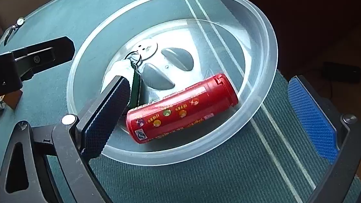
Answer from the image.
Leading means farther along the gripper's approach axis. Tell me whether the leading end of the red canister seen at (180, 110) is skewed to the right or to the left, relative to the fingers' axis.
To the right

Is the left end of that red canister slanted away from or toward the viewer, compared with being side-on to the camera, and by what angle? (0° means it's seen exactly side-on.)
Away from the viewer by 6°

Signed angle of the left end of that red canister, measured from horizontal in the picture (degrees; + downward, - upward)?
23

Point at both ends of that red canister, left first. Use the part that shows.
(128, 129) and (232, 86)

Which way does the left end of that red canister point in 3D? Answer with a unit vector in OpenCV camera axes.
x=-0.91, y=0.41, z=0.07

